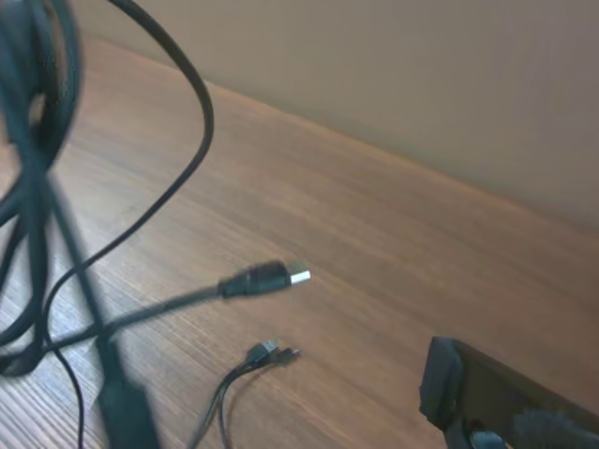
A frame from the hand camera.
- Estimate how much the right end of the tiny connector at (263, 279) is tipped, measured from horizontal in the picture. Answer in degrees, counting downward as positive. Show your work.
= Ends: right (308, 269); left (218, 290)
Result: -13
